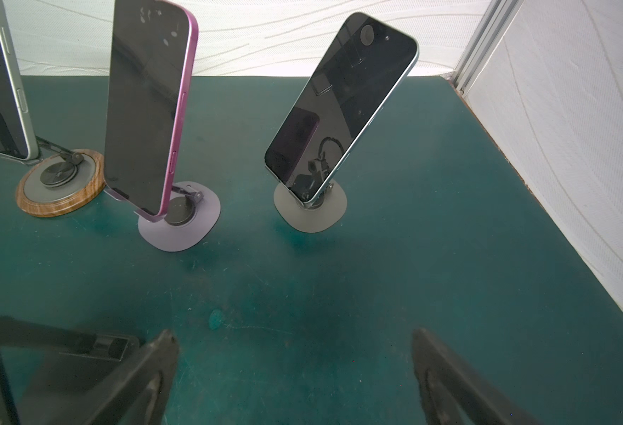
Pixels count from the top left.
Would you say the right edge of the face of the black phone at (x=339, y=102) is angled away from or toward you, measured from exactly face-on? toward
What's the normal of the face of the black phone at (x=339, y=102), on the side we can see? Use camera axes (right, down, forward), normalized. x=-0.43, y=0.01, z=-0.90
